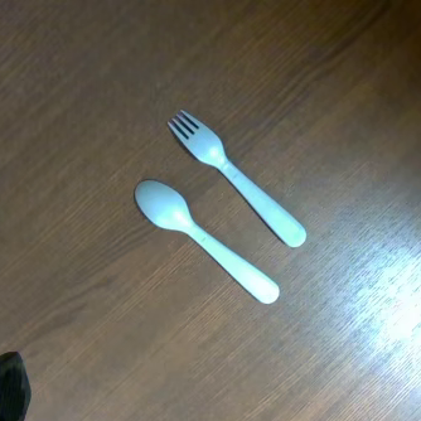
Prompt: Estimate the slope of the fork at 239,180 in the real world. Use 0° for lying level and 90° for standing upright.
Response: 2 degrees

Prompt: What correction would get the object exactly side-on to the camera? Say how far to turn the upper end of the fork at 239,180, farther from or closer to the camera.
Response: turn it farther from the camera by 8 degrees

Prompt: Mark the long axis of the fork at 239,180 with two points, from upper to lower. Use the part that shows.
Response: 174,115 and 301,243

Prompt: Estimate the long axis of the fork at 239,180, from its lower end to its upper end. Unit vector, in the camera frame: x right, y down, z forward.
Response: [-0.71, -0.69, -0.13]

